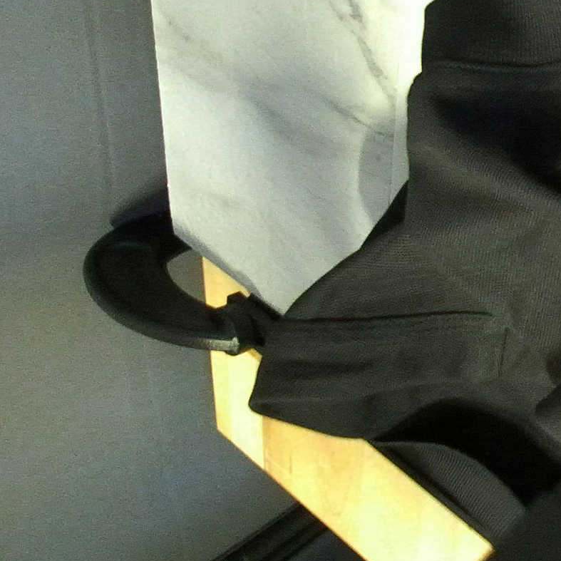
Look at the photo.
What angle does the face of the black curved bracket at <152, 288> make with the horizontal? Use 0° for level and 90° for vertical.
87 degrees
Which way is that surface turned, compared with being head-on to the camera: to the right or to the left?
Left
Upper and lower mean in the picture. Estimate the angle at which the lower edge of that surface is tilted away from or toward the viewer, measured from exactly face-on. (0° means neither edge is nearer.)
52 degrees toward
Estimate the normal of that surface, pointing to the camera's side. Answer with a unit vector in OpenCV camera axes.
(-0.14, -0.77, -0.62)
